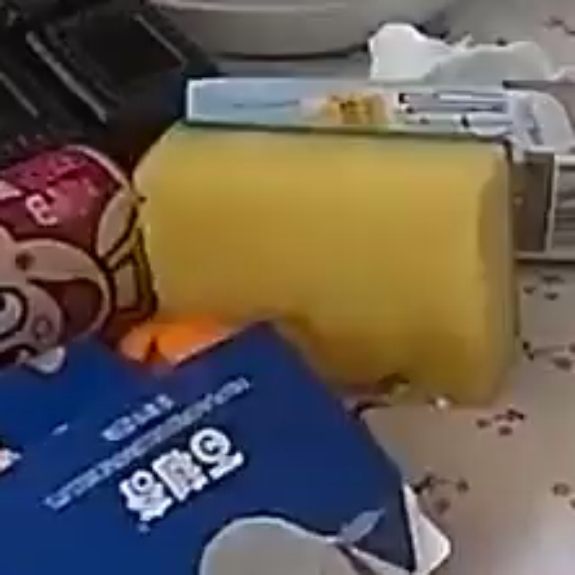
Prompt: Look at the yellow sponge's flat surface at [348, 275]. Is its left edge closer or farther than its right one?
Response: farther

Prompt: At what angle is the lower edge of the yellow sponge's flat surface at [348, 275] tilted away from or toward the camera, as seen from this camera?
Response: 30 degrees away from the camera

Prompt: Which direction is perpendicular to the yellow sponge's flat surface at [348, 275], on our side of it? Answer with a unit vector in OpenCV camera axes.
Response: [-0.28, 0.49, -0.83]

